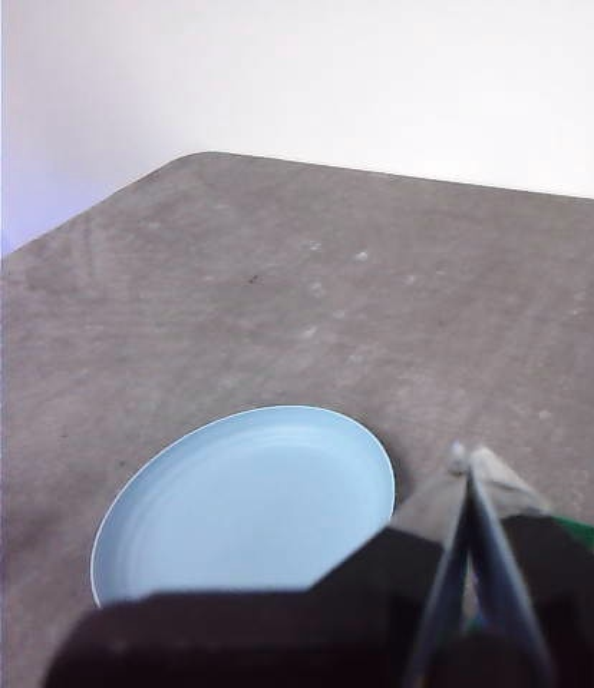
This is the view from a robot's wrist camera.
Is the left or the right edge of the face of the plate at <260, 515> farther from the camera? left
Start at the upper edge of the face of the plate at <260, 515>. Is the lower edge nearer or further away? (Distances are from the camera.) nearer
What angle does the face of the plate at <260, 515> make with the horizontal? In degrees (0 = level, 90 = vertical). 2°
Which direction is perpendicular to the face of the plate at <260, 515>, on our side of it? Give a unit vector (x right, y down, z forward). (-0.22, -0.76, -0.61)
